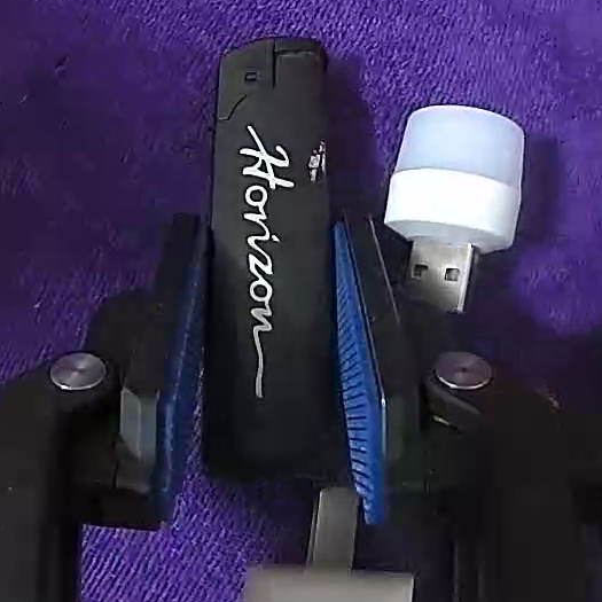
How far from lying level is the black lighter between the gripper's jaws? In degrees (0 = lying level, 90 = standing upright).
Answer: 1 degree
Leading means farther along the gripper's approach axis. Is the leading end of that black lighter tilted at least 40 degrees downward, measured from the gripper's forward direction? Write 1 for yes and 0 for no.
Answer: 0
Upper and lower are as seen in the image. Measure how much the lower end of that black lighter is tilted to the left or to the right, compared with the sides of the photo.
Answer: left by 1 degree
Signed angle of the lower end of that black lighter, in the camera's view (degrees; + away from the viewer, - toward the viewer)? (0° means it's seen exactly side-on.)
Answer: -7
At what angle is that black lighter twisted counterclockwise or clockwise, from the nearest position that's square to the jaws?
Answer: CW by 1 degree
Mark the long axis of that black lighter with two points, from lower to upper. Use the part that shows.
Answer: x=266, y=486 and x=275, y=39
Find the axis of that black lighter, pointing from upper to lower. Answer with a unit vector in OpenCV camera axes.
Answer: x=-0.01, y=1.00, z=-0.06
